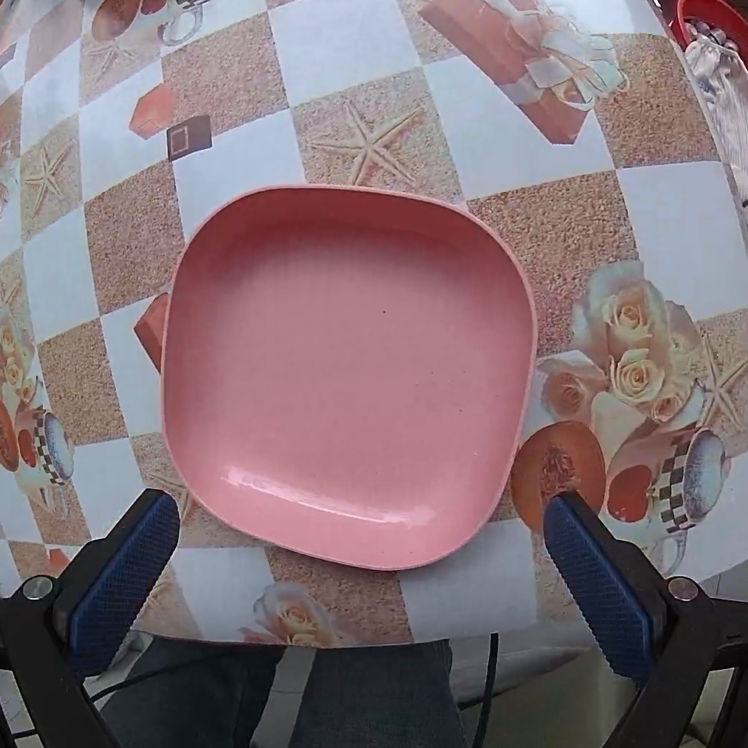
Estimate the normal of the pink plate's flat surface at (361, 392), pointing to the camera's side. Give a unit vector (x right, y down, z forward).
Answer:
x=-0.17, y=0.12, z=-0.98
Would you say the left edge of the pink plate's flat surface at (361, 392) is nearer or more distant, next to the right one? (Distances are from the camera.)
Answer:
more distant
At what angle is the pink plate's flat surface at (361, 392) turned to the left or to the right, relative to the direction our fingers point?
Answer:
12° to the left
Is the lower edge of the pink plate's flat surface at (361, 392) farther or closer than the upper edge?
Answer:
farther
